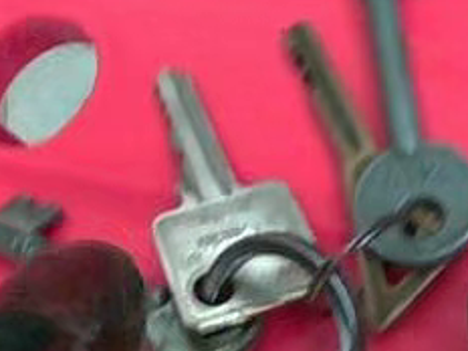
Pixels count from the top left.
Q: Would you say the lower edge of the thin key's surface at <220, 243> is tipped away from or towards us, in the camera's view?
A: Towards us
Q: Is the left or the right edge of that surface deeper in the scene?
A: The left edge
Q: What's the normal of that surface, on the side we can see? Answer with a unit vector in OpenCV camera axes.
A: (-0.15, -0.59, -0.79)
